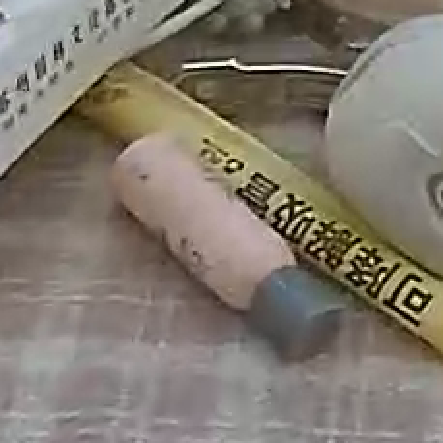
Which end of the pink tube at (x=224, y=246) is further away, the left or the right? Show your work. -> Ends: right (x=327, y=343); left (x=121, y=151)
Axis, left to right (right, down, forward): [0.63, 0.60, -0.50]
Result: The left end.
